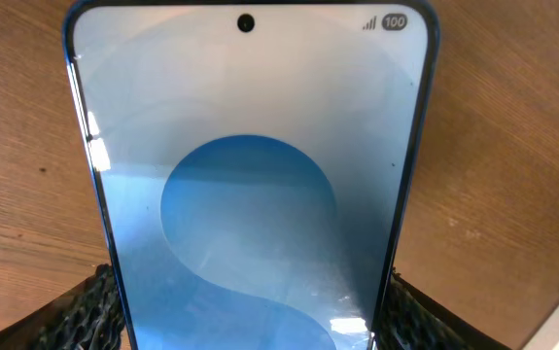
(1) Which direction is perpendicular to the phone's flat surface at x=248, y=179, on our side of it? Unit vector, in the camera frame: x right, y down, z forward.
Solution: [0.02, 0.38, -0.92]
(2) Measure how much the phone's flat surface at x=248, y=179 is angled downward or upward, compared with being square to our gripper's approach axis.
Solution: 3 deg up
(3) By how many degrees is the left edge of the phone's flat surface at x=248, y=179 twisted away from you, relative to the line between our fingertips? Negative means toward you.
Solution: 2
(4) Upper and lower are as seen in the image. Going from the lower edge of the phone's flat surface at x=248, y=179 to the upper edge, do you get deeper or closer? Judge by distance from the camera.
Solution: Closer
